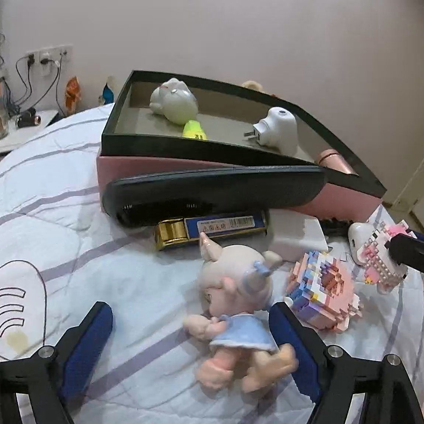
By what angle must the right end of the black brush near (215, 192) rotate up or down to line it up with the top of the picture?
turn it 6 degrees down
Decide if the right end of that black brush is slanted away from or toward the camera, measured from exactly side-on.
away from the camera
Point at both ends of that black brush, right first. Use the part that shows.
(328, 184) and (102, 208)
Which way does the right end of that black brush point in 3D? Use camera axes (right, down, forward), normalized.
(0.96, -0.12, 0.23)
